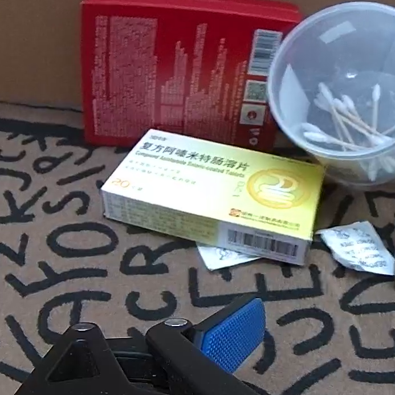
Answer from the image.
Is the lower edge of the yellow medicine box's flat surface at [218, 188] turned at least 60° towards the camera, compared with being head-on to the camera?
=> No
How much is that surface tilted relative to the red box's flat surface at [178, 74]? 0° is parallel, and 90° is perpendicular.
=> 90°
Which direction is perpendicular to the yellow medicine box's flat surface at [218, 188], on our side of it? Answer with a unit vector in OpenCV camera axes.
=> (-0.02, -0.75, -0.66)
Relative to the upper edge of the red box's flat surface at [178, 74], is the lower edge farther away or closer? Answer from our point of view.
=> Farther away
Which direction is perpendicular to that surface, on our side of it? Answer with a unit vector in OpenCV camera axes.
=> (-0.06, 0.66, -0.75)
